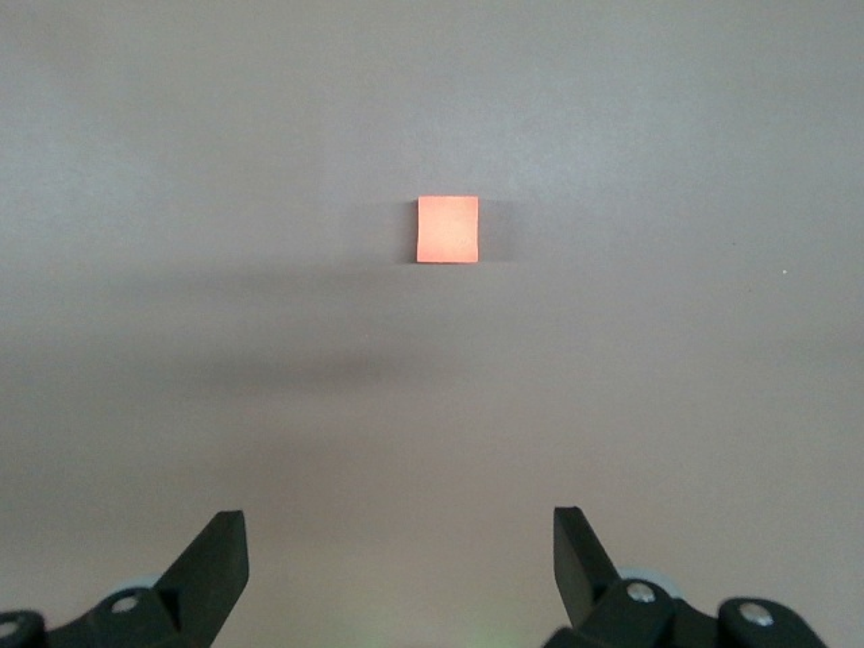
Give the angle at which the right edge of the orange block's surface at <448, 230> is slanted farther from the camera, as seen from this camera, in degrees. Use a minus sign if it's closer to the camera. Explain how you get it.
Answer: Normal (right, down, forward): (-0.06, 0.17, -0.98)
Result: -1
